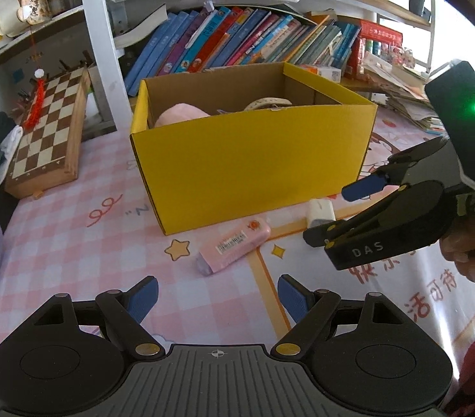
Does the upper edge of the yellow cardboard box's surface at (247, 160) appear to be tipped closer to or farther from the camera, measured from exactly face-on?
closer to the camera
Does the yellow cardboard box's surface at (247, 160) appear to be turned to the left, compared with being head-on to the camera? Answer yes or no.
no
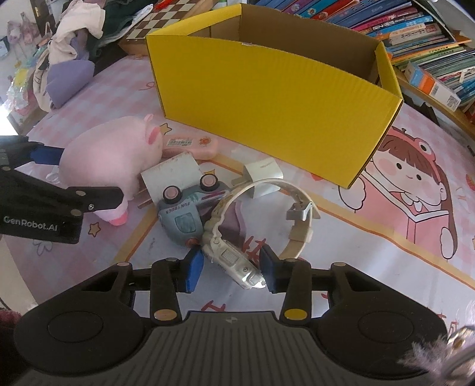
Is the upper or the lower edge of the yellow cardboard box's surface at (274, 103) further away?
the lower edge
